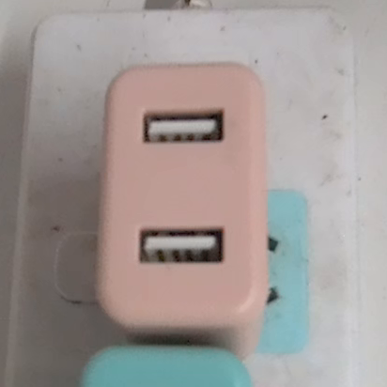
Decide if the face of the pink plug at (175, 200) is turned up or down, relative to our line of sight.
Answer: up
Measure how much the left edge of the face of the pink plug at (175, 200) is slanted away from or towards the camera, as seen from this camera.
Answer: 4° away from the camera
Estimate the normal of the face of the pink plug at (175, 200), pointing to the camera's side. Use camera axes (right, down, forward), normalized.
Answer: (-0.04, -0.40, -0.91)
